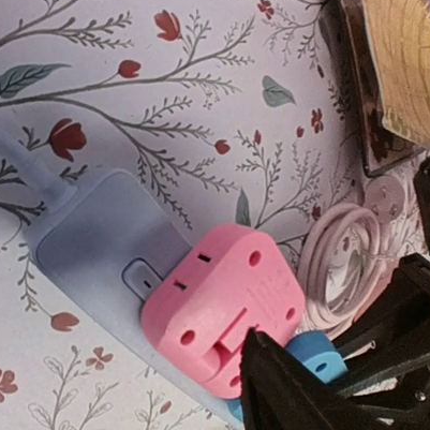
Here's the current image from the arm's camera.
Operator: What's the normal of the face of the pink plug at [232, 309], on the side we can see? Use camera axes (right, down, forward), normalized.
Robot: x=0.62, y=0.16, z=-0.77
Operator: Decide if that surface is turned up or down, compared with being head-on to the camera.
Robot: down
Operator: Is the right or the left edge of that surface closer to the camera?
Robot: the left edge
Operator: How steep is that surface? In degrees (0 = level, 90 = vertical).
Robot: 5 degrees
